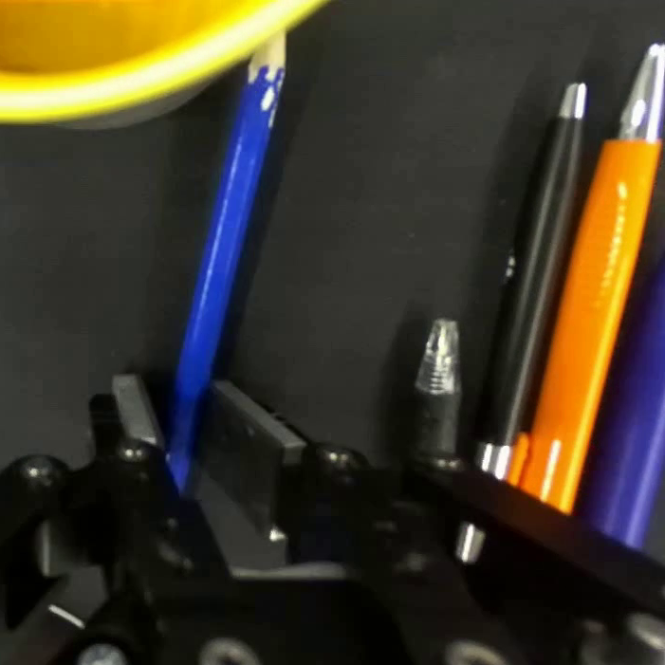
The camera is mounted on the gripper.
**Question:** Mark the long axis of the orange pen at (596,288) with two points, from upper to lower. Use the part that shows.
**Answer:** (659,44) and (540,504)

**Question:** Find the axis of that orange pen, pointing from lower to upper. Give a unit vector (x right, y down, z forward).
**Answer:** [0.14, -0.97, -0.20]

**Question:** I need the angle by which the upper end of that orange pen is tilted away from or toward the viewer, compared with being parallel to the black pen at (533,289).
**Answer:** 1 degree away from the viewer

